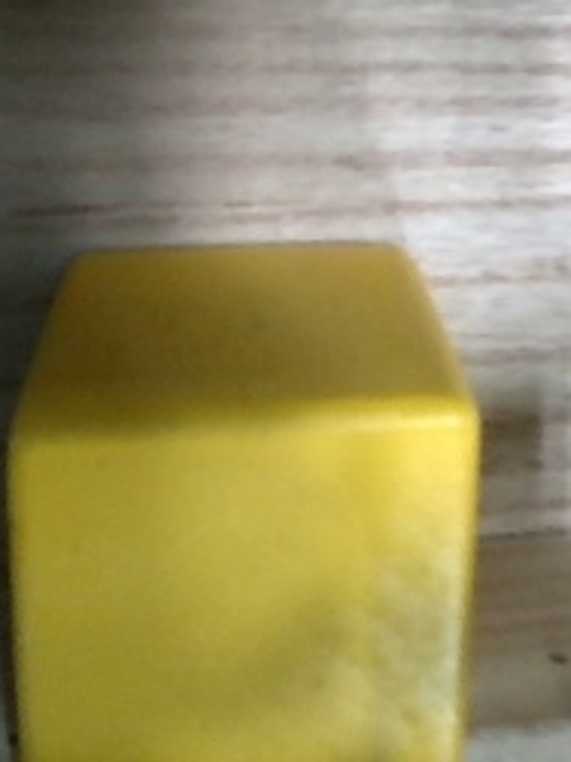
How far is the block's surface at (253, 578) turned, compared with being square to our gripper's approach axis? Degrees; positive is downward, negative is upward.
2
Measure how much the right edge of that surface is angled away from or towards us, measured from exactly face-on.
3° away
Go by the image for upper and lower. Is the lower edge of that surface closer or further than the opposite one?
Further
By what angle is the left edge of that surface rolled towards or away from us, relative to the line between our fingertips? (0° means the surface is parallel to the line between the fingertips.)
8° towards
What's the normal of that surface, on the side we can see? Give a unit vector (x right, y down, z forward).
x=0.06, y=0.41, z=-0.91
